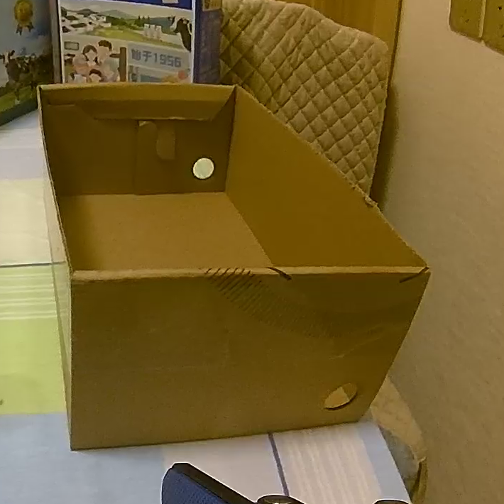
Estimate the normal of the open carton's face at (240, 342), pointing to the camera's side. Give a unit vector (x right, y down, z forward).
x=0.35, y=0.53, z=-0.77
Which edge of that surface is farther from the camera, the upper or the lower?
The lower edge
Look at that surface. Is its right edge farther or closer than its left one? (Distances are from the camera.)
Farther
